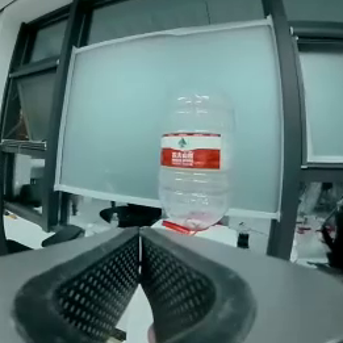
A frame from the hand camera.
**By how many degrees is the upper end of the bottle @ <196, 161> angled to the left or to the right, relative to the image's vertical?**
To the right by 2°

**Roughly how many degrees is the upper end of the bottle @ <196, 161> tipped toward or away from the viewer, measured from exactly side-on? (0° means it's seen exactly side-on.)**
Toward the viewer by 5°

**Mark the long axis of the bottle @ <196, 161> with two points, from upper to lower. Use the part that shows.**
<196, 92> and <192, 233>

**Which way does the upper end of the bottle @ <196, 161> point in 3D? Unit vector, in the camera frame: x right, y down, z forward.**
[0.03, -0.99, -0.14]

